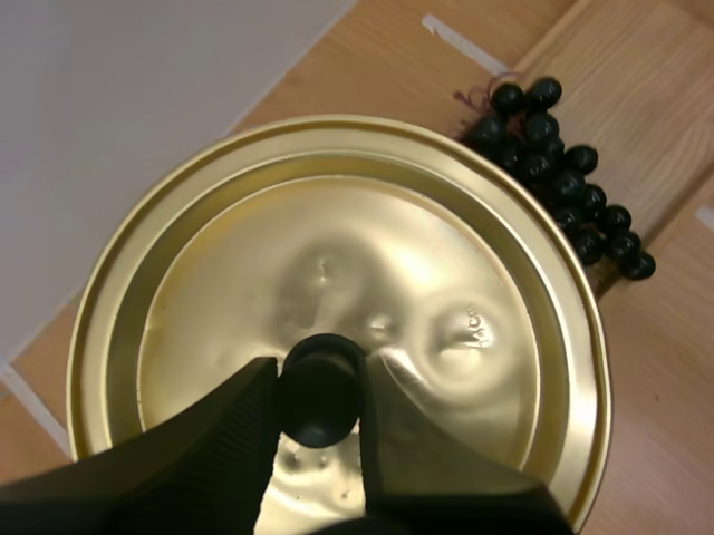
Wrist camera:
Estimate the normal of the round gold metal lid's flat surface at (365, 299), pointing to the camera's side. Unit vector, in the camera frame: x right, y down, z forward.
(-0.13, -0.06, -0.99)
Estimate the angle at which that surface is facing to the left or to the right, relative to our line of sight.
6° to the left.
